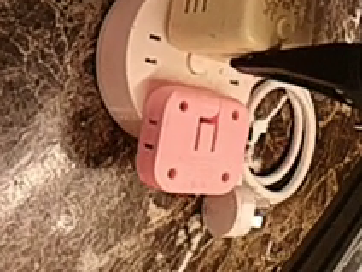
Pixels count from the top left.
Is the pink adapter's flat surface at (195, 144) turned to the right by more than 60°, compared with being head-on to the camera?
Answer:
No
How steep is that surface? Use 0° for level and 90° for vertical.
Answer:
1°
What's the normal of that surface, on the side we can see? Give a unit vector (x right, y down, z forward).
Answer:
[0.68, 0.13, -0.72]
